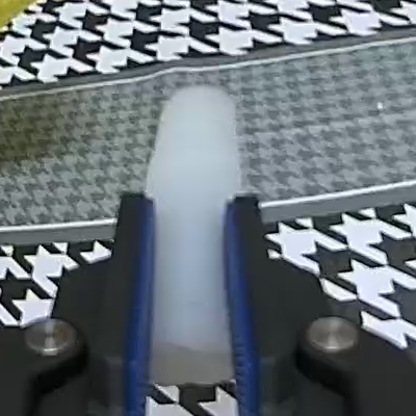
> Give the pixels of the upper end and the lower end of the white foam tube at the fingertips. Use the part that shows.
(204,87) and (181,384)
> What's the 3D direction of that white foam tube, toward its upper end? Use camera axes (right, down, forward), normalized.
[0.04, -0.73, 0.69]
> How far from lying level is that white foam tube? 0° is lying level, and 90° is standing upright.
1 deg.
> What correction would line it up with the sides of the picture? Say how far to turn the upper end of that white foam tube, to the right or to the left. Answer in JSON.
{"turn": "left", "degrees": 4}
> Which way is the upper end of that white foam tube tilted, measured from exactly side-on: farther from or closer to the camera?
Farther.
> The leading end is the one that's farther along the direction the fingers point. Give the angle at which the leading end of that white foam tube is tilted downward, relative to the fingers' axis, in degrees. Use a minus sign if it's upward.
-18
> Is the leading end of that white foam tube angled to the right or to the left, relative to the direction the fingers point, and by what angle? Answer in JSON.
{"direction": "right", "degrees": 4}
